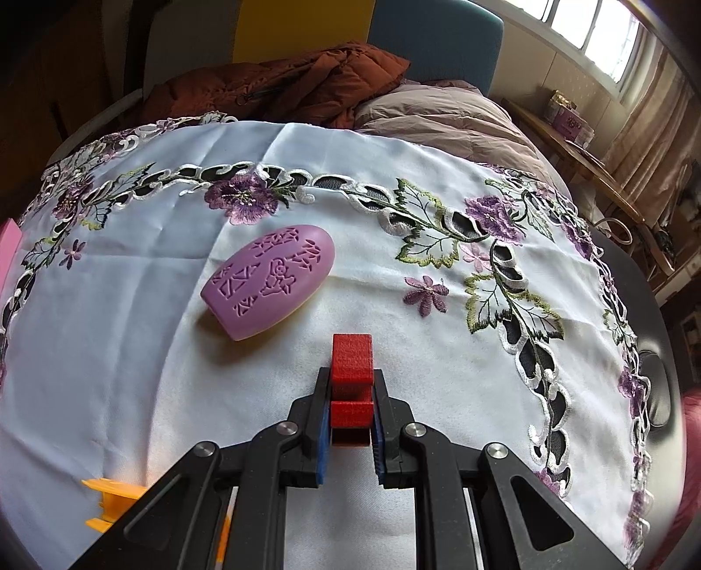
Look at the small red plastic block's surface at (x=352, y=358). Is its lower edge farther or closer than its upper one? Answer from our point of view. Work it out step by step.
Normal (right, down, forward): [-0.01, -0.61, -0.79]
Result: Closer.
